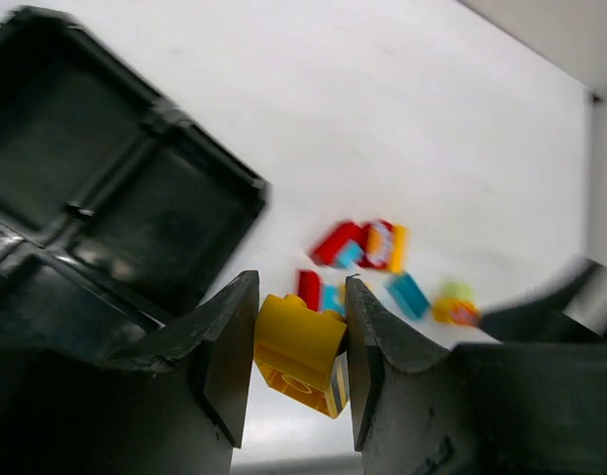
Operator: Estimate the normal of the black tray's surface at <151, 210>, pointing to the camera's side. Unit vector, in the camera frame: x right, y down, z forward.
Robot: x=0.45, y=-0.06, z=-0.89
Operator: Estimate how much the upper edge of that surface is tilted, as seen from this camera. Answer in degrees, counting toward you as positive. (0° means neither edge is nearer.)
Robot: -7
